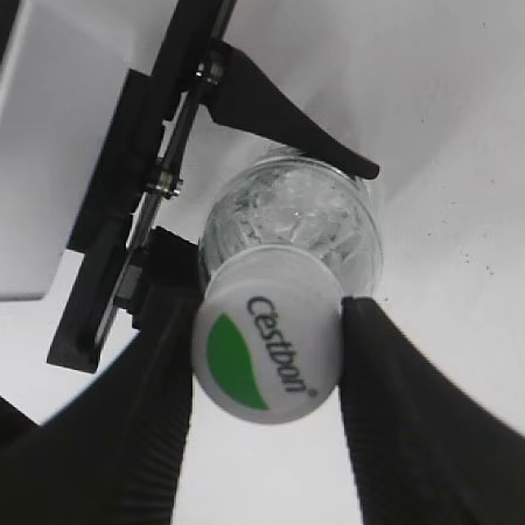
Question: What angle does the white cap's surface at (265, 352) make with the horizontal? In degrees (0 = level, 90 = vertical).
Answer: 6°.

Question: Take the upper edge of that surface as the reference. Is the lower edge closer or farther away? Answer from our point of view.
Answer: Farther away.

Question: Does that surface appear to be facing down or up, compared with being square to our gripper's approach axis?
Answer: Up.

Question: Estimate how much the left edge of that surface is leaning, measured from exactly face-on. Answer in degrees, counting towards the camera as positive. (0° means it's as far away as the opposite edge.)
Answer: -6

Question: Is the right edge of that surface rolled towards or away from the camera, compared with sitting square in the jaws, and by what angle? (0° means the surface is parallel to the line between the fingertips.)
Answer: 7° towards.

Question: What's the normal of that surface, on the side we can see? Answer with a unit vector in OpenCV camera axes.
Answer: [-0.11, 0.17, -0.98]

